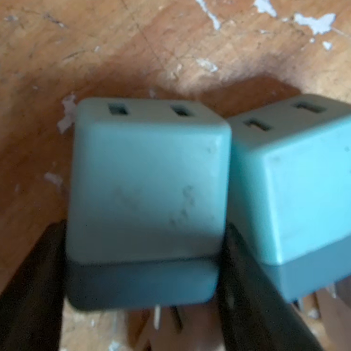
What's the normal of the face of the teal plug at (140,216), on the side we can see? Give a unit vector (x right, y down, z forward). (0.29, 0.37, -0.88)
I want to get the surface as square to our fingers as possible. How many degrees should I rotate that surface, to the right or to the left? turn it 11° to the left
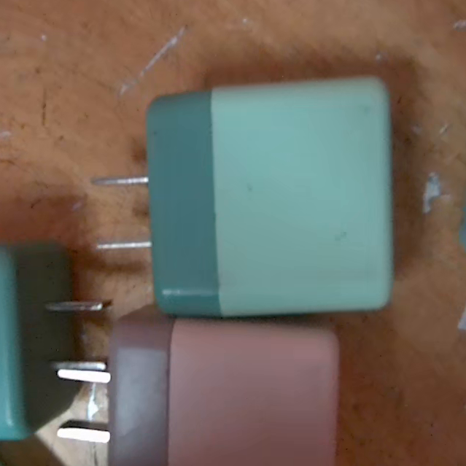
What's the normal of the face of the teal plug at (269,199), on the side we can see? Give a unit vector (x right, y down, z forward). (-0.14, -0.02, -0.99)
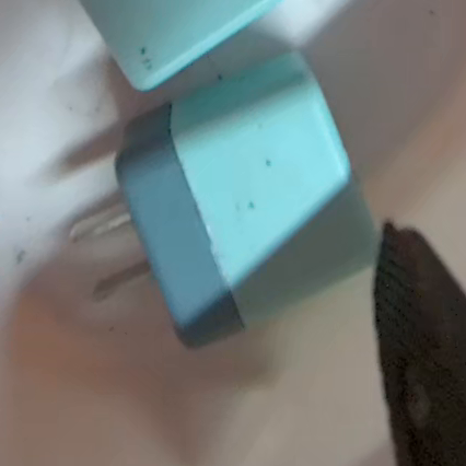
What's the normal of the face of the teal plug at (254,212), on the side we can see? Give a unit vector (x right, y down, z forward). (0.06, 0.39, -0.92)
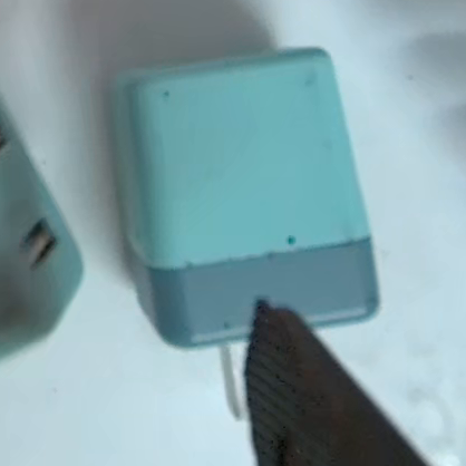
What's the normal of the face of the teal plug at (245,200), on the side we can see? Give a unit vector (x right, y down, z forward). (0.31, 0.18, -0.93)
